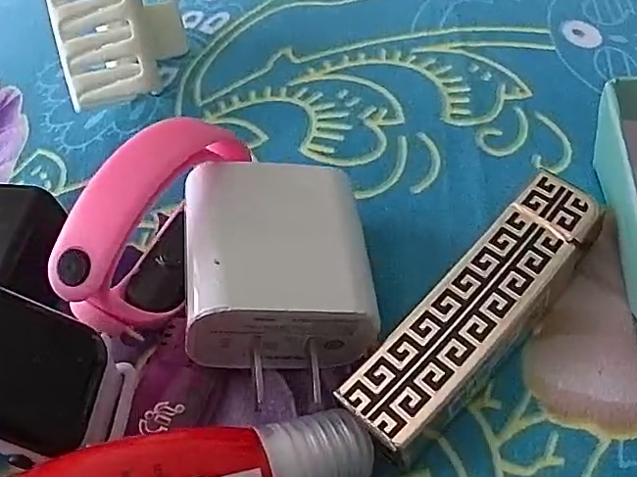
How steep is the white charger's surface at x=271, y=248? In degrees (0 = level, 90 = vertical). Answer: 21°
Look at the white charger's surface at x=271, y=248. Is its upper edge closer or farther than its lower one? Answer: farther
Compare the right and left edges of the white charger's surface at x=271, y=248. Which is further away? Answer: right
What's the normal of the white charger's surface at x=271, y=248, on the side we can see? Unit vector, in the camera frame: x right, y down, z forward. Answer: x=0.22, y=-0.57, z=-0.79
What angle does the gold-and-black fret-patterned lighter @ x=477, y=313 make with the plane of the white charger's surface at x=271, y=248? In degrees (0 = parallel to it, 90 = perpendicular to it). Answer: 14°
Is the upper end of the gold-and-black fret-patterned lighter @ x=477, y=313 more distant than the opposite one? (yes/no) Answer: yes
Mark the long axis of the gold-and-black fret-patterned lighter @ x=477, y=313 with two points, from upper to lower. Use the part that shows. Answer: x=579, y=186 and x=367, y=434
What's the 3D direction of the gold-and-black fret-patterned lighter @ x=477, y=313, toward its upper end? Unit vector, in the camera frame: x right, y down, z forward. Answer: x=0.68, y=-0.64, z=0.35
